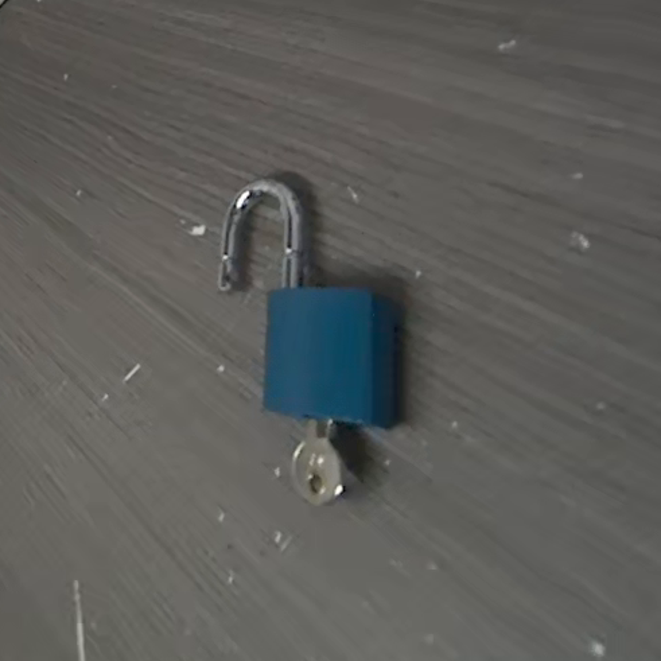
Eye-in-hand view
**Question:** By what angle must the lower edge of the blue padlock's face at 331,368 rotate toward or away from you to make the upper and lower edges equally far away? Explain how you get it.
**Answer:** Normal (right, down, forward): [-0.62, -0.15, -0.77]
Result: Turn it 10 deg away from me

